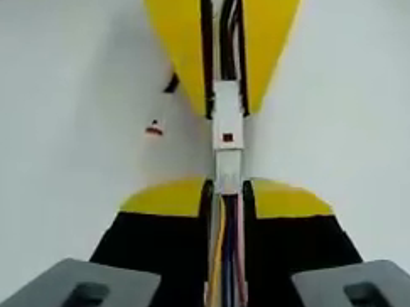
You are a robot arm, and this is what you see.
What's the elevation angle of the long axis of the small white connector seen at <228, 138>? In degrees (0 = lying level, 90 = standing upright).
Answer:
35 deg
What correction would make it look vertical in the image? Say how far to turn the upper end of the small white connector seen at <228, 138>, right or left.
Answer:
turn it right by 2 deg
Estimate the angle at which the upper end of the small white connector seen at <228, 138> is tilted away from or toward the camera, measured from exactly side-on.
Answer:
toward by 6 deg
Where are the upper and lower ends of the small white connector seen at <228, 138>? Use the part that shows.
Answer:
<226, 81> and <229, 194>
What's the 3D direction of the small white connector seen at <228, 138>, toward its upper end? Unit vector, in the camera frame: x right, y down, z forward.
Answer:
x=-0.03, y=-0.99, z=-0.15
